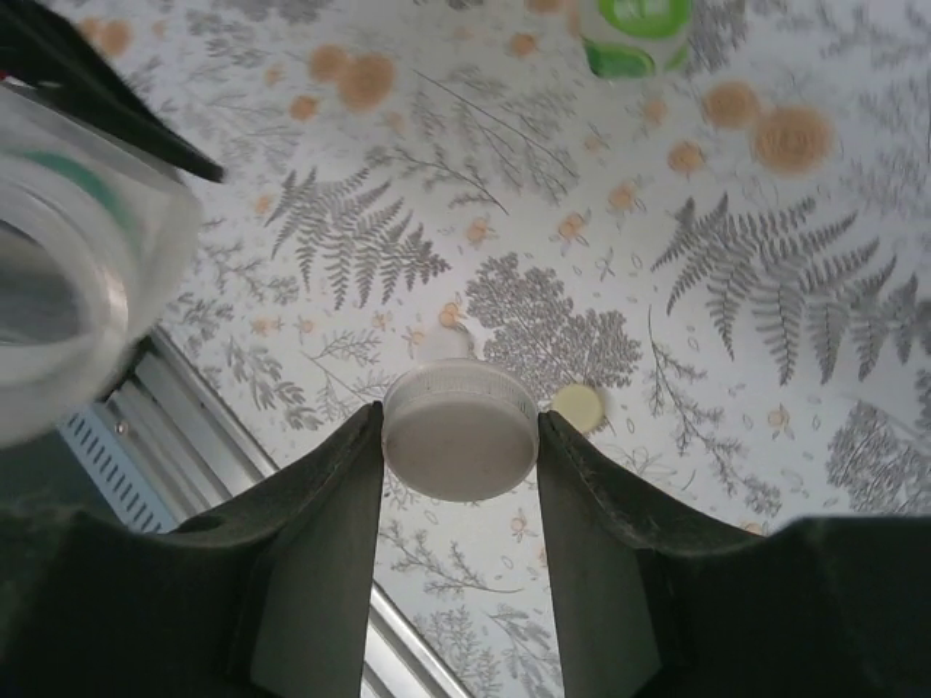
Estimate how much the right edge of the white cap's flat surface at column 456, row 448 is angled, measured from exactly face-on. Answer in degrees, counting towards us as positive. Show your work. Normal (right, down, forward): x=0.02, y=0.57, z=-0.82
Result: 0
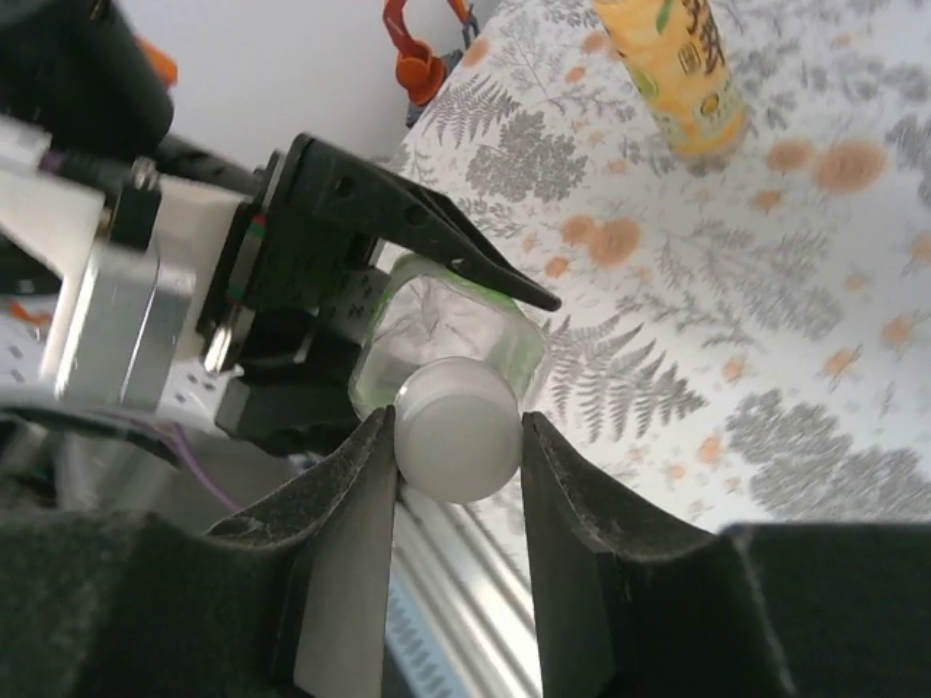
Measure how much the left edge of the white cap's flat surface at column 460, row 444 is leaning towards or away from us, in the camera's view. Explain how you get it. Normal (right, down, forward): x=0.05, y=0.20, z=-0.98
Result: 2° towards.
